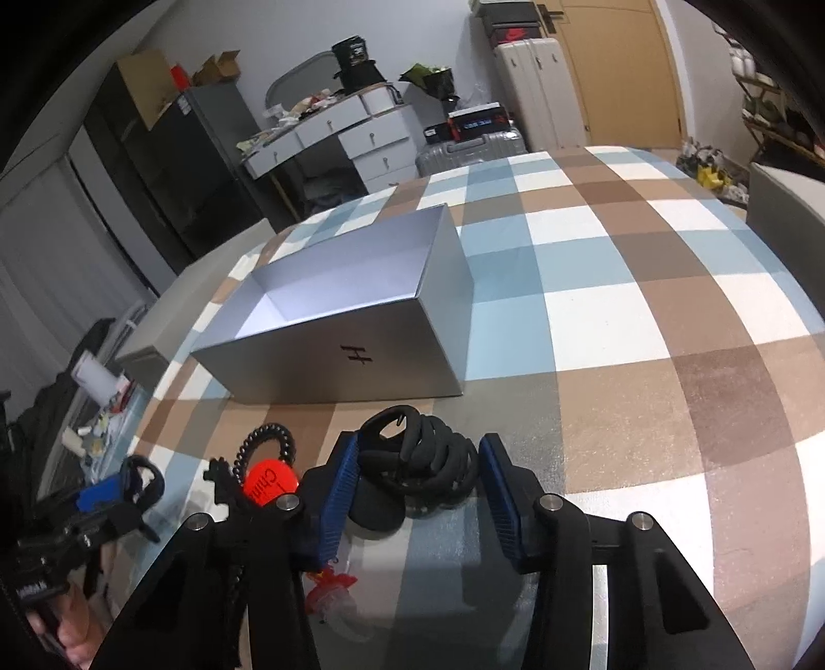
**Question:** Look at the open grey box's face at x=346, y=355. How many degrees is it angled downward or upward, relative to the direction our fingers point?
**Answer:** 34° down

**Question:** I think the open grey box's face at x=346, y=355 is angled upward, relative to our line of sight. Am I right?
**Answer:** No

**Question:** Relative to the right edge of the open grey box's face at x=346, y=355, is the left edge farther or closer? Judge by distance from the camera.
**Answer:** Farther

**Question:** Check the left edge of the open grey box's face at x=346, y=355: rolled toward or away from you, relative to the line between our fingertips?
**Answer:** Away

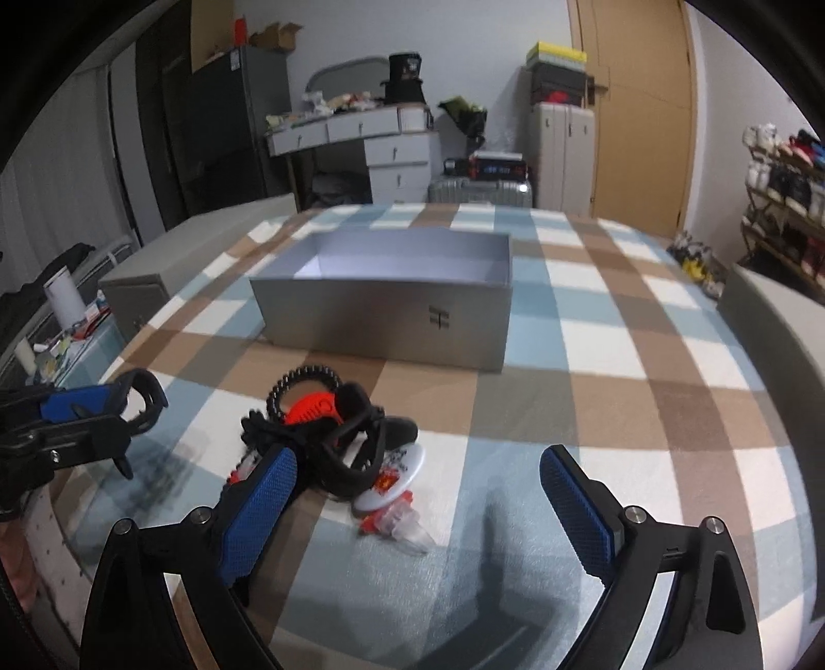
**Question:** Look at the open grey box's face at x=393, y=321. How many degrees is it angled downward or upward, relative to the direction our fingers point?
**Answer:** 27° down

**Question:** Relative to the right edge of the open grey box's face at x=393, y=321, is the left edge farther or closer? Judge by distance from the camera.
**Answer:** Farther

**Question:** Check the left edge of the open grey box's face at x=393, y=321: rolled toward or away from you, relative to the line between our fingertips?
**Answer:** Away

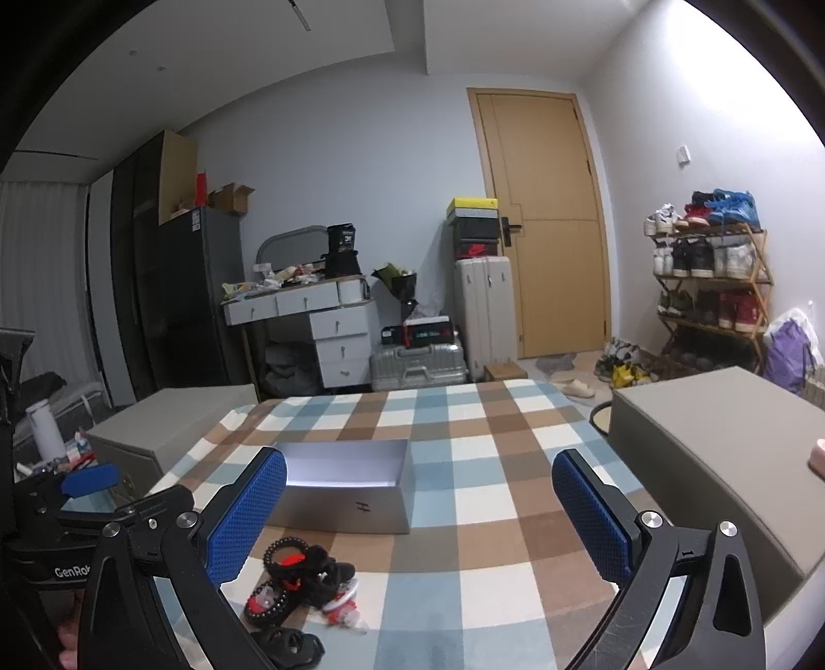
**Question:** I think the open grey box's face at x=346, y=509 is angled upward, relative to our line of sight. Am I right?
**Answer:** No

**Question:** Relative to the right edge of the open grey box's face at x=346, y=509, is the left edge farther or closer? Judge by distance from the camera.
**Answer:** Farther

